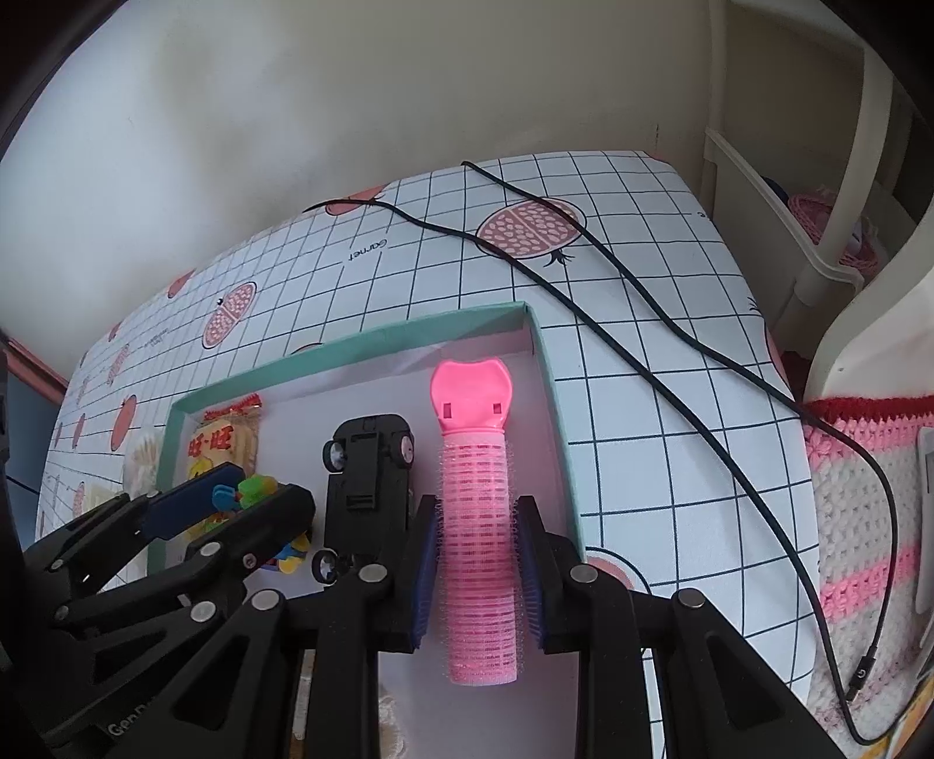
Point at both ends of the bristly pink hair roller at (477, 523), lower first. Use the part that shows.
(486, 685) and (468, 359)

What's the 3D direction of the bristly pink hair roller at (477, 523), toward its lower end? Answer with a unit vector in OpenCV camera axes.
x=0.05, y=0.94, z=-0.34

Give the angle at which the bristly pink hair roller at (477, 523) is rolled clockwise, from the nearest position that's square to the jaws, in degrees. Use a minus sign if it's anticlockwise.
-4

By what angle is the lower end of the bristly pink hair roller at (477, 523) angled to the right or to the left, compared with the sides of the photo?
Right by 3 degrees

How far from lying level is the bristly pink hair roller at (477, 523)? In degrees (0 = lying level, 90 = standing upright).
10 degrees

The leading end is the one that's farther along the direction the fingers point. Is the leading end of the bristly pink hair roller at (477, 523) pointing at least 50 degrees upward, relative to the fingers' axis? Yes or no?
Yes

